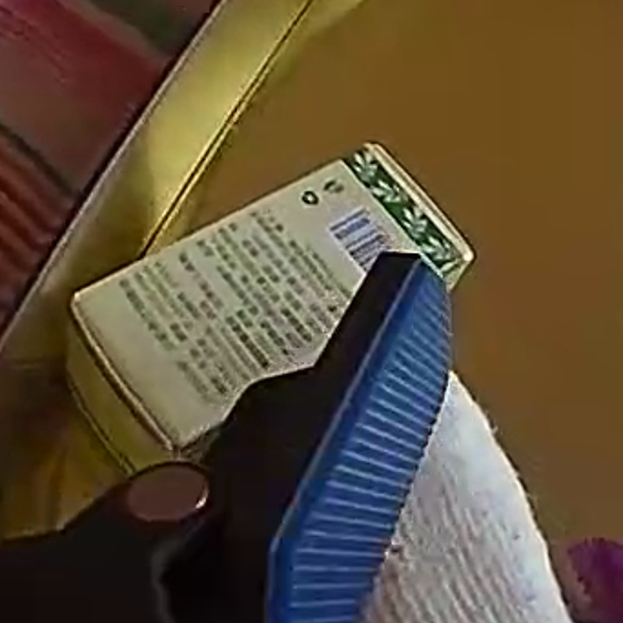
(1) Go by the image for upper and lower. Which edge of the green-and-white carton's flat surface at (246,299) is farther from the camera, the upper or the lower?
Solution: upper
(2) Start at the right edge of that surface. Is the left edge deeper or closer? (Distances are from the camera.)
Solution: closer
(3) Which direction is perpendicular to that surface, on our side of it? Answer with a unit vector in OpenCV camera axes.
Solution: x=0.23, y=-0.47, z=-0.85
